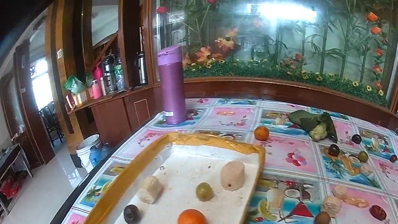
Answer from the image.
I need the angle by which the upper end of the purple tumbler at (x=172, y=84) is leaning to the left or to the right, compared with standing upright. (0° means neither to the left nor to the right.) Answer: 0°
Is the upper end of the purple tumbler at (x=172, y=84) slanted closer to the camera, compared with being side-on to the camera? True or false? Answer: true
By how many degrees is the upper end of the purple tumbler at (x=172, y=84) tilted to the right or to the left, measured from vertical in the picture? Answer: 5° left
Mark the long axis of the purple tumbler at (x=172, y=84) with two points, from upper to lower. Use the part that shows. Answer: (x=169, y=46) and (x=176, y=124)
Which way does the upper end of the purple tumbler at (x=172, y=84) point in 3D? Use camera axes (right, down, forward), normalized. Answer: [-0.09, -0.95, -0.30]
